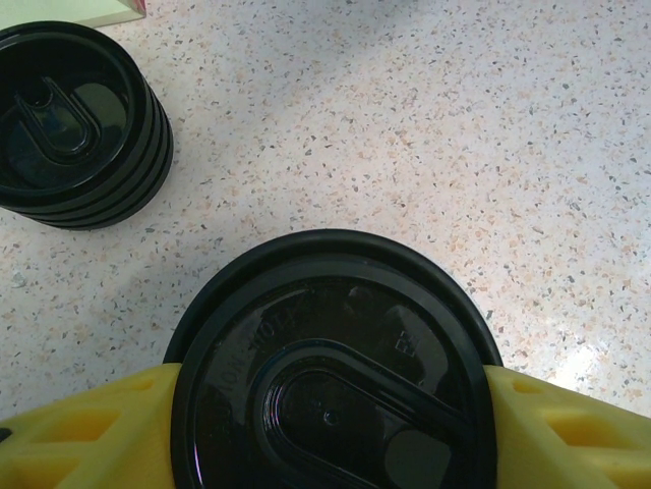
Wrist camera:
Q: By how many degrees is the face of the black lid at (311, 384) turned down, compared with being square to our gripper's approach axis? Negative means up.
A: -41
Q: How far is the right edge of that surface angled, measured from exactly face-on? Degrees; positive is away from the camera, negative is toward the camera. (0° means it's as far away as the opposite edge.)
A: 0
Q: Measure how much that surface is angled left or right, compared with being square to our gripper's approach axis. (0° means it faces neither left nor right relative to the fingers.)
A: Right by 4°
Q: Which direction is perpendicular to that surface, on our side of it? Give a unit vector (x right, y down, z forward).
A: [0.03, -0.24, -0.97]
